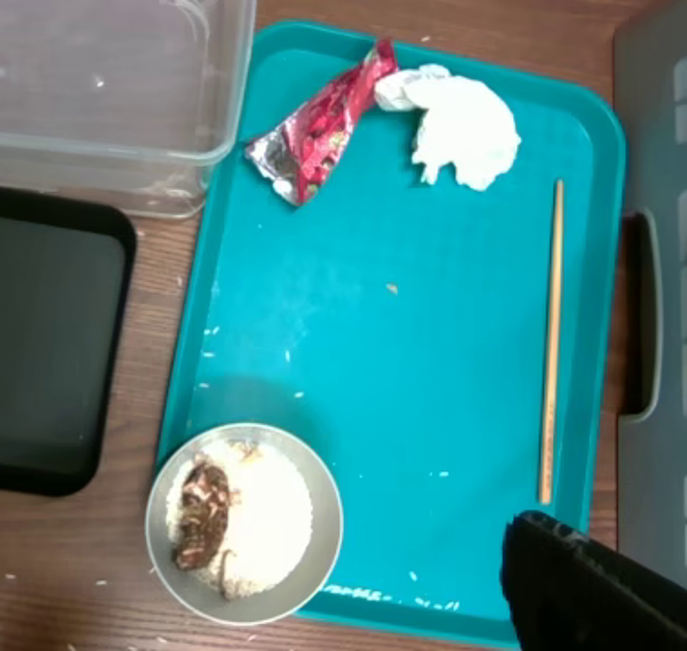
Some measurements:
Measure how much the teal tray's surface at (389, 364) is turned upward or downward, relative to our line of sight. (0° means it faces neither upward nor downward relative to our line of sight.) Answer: Up by 3 degrees.
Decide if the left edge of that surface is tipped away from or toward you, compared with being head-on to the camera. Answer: Toward.
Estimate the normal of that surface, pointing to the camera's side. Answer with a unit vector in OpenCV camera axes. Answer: (0.28, -0.12, -0.95)
